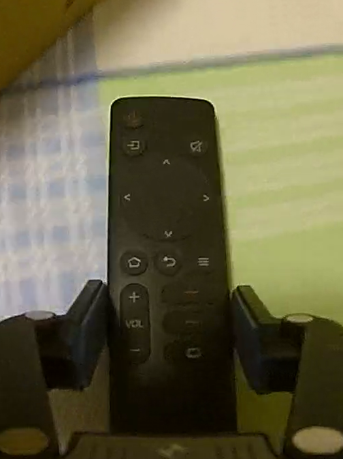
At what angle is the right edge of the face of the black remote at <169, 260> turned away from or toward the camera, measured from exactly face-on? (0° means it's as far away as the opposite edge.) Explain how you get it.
Normal (right, down, forward): x=0.06, y=-0.32, z=-0.94
Result: Away from the camera by 3°.

